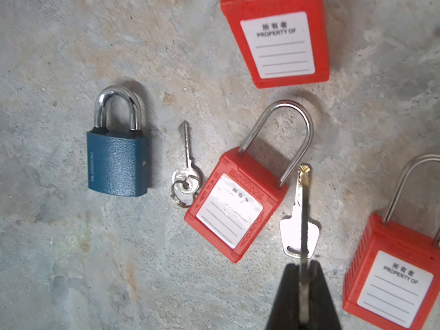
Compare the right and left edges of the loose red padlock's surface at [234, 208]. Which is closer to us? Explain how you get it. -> Normal (right, down, forward): [-0.47, 0.24, -0.85]
Result: The right edge
